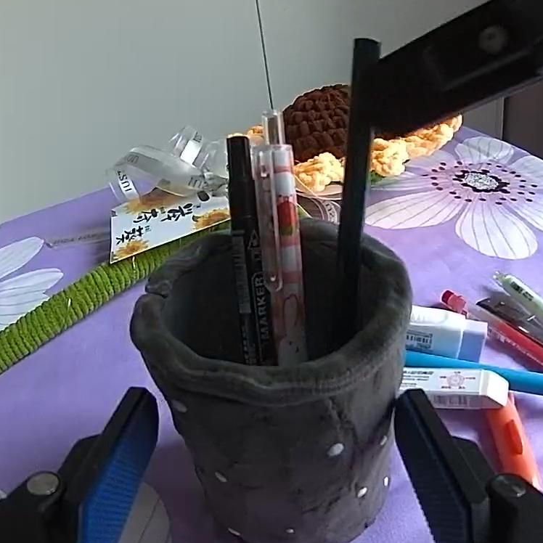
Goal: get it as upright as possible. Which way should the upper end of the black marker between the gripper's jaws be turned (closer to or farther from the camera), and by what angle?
turn it closer to the camera by 32 degrees

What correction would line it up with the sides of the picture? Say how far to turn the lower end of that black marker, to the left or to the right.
turn it left by 6 degrees

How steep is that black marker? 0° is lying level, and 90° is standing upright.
58 degrees

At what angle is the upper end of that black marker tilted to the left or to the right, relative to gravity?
right by 5 degrees

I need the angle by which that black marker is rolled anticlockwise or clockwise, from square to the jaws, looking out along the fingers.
anticlockwise by 6 degrees

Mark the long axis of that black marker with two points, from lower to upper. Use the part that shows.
(260, 366) and (236, 135)

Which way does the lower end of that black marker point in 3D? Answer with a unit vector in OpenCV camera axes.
(0.10, 0.99, 0.02)

